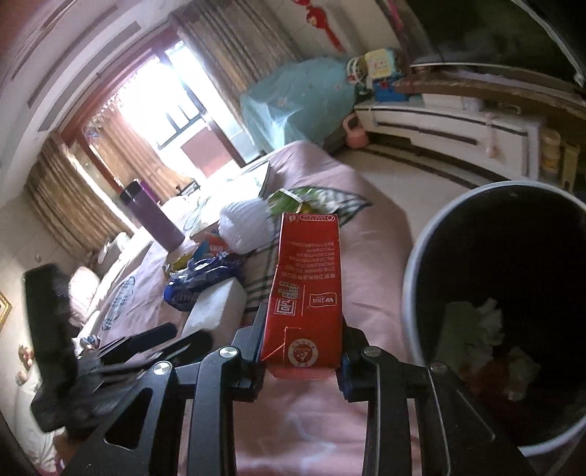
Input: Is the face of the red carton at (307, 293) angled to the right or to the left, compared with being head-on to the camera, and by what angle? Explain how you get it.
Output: Normal (right, down, forward): (0.04, -0.67, -0.74)
Result: To the right by 6 degrees.
